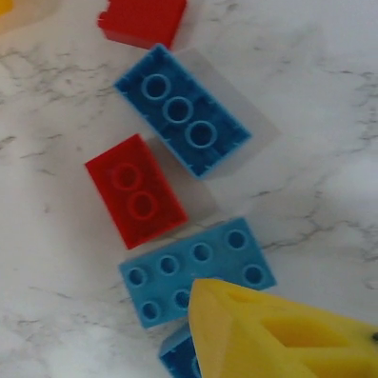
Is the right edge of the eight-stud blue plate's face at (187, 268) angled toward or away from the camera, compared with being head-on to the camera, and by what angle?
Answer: toward by 2 deg
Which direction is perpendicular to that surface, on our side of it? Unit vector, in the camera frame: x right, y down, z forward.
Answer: [-0.03, -0.01, -1.00]
